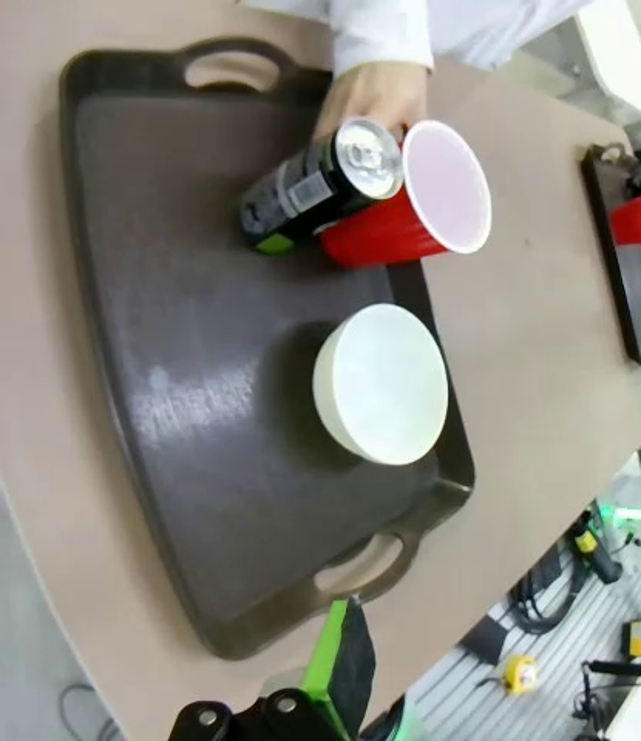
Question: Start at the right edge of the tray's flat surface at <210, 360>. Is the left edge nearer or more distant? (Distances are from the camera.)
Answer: nearer

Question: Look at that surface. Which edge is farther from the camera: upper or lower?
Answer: the upper edge

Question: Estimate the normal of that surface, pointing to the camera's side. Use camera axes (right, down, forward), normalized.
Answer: (0.61, -0.13, -0.78)

